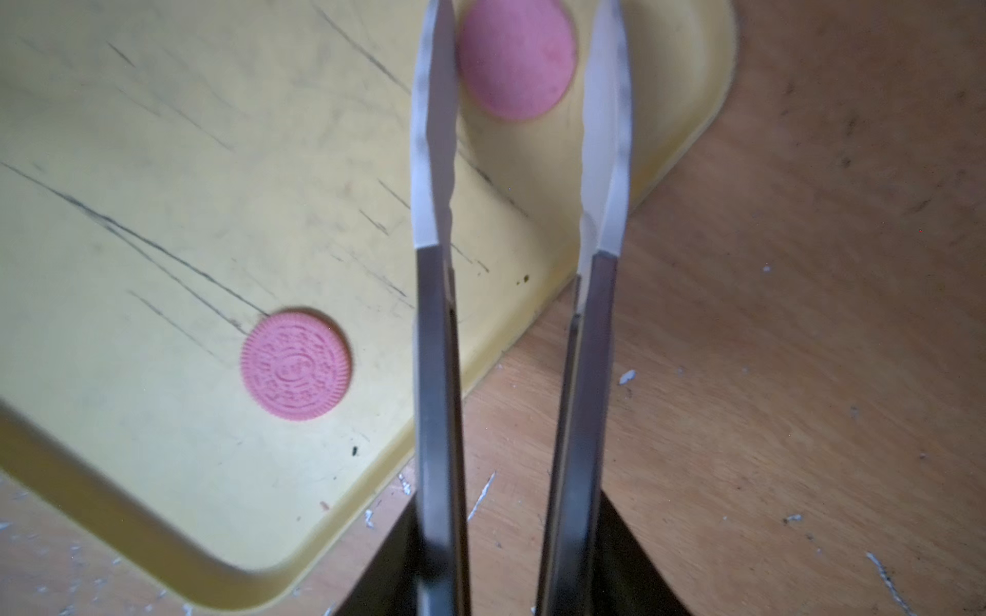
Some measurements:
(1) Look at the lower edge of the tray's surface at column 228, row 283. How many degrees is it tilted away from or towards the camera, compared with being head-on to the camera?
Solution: Away by 7°.
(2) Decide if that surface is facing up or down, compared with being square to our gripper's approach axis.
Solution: Up.
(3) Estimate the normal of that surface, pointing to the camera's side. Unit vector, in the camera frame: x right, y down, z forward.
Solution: (0.03, 0.16, -0.99)
